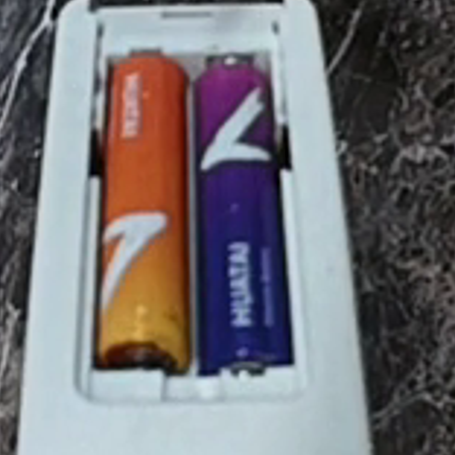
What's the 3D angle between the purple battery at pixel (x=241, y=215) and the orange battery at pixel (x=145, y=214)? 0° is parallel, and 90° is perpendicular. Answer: 2 degrees.
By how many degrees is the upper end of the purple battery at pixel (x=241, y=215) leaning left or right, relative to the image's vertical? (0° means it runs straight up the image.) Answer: 2 degrees left.
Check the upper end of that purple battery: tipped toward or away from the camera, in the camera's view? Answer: Away from the camera.
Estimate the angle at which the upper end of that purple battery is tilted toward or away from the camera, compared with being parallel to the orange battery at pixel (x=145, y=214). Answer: 0 degrees.
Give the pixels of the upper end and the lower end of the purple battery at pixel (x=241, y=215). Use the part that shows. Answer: (x=235, y=60) and (x=246, y=369)
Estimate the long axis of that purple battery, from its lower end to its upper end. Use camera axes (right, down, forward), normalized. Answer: [-0.02, -0.81, 0.59]
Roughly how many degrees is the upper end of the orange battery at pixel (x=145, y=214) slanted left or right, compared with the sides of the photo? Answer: 1 degree left.
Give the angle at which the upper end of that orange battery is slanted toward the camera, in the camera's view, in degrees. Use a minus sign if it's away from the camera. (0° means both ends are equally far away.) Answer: -38
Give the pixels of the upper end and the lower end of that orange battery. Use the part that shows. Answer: (x=144, y=56) and (x=147, y=371)
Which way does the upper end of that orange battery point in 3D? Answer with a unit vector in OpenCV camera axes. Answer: [-0.06, -0.80, 0.59]
